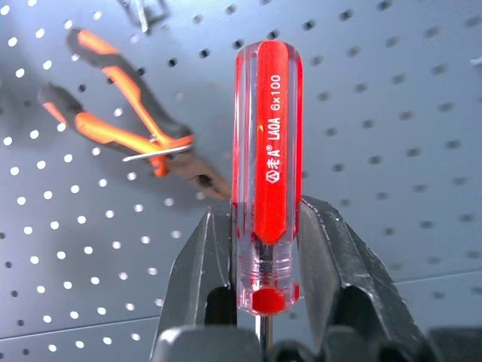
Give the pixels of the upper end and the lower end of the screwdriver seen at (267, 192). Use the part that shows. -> (273, 40) and (261, 350)
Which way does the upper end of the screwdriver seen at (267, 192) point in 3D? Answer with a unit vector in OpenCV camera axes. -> [0.04, -1.00, 0.01]
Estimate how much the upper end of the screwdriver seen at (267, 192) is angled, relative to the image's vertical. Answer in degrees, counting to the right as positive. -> 2
